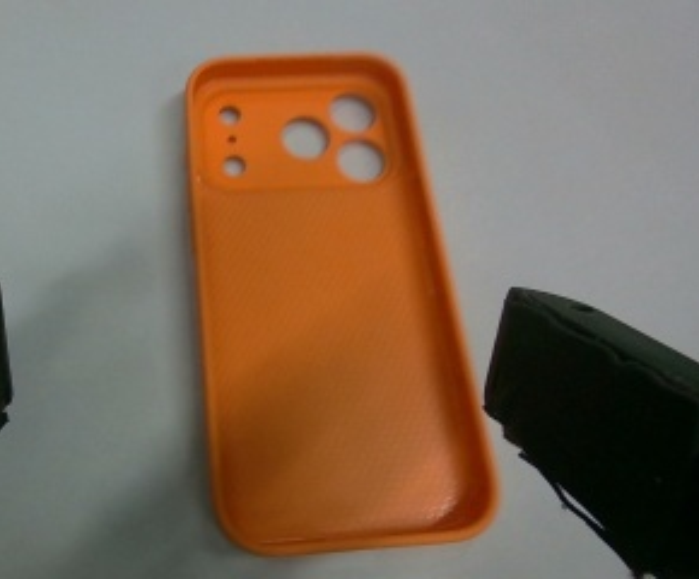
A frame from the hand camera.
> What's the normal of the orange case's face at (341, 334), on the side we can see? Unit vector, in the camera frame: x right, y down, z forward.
[0.29, -0.34, -0.90]
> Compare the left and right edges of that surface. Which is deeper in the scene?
The right edge
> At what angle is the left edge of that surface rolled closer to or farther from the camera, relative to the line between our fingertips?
2 degrees closer to the camera
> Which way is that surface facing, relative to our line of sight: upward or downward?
Upward
